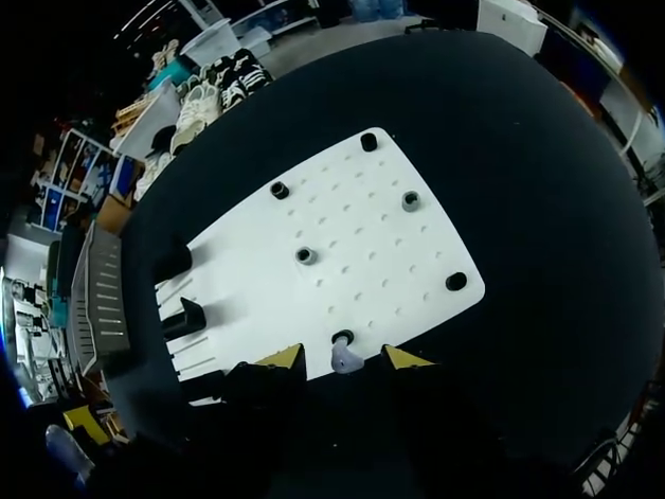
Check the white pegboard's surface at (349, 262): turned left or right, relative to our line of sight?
left
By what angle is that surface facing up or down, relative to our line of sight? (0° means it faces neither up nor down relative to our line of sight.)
up by 9 degrees
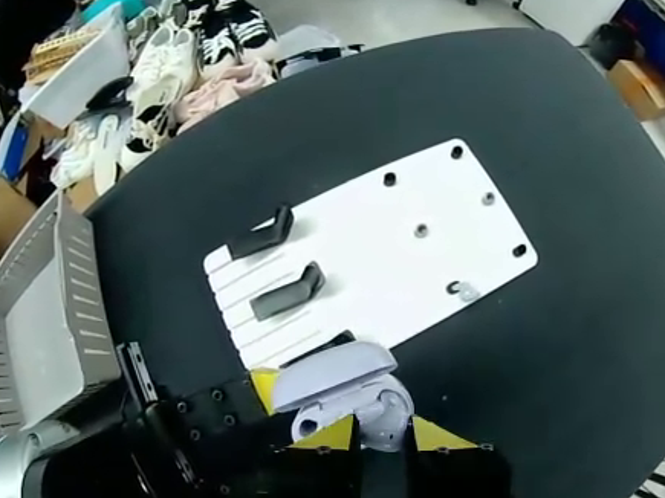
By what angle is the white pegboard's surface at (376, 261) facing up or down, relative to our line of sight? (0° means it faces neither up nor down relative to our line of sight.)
up by 14 degrees
